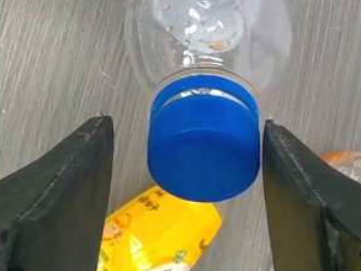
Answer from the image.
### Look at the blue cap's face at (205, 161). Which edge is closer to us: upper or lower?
Upper.

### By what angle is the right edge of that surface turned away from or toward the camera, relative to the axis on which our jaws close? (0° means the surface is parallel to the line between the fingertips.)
3° away.

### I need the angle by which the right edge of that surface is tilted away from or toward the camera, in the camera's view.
5° away.

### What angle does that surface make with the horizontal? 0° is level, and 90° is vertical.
37°.

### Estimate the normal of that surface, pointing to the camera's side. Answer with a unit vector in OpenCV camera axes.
(0.03, 0.61, -0.80)

